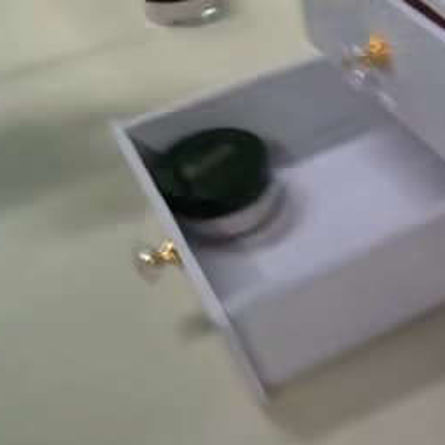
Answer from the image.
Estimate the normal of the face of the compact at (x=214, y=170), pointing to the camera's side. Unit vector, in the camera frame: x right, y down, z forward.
(-0.26, -0.69, -0.67)
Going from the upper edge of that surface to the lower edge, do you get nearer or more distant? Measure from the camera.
nearer
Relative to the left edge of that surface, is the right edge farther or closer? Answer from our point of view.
closer
